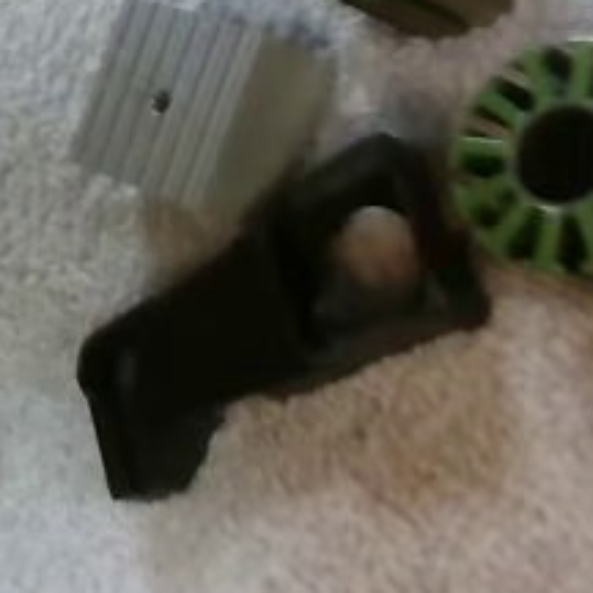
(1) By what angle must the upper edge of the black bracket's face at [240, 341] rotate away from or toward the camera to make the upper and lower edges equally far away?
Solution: 0°
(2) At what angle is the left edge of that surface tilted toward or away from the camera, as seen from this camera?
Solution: away by 30°
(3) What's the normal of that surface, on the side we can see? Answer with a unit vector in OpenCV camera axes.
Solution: x=-0.48, y=-0.01, z=-0.88
